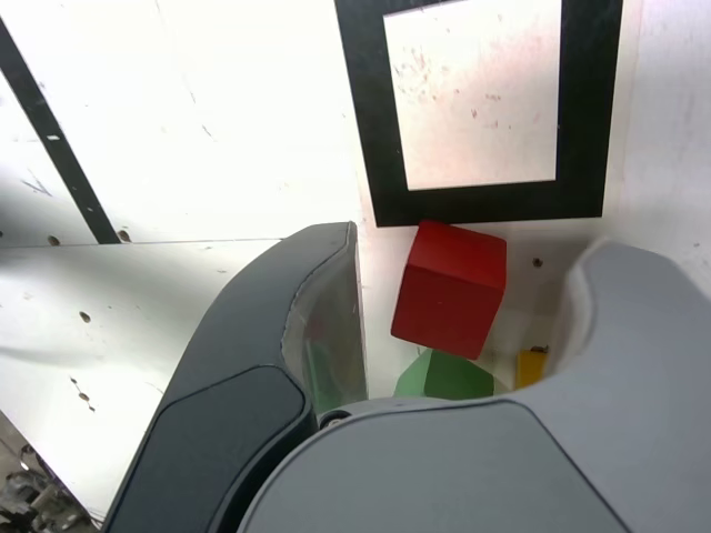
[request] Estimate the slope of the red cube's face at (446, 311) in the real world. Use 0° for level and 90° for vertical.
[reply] 1°
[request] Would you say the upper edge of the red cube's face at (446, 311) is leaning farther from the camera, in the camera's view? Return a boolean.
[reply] false
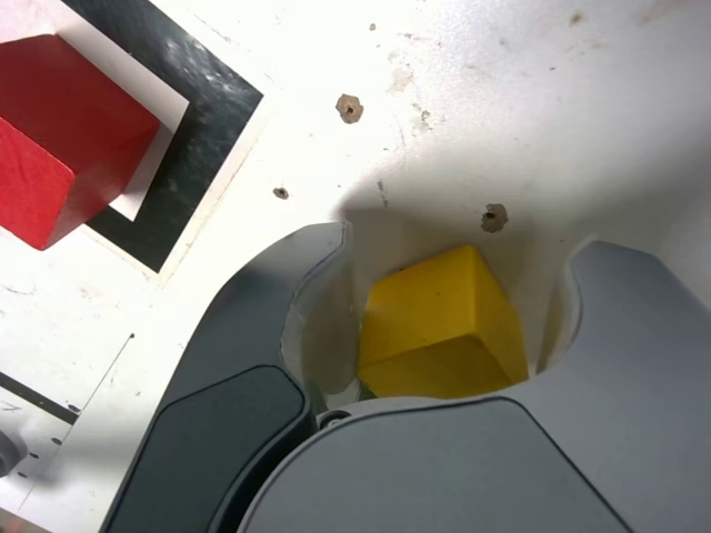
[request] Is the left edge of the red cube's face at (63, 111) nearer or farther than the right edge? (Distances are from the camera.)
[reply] nearer
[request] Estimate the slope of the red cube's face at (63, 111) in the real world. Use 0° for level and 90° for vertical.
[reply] 90°
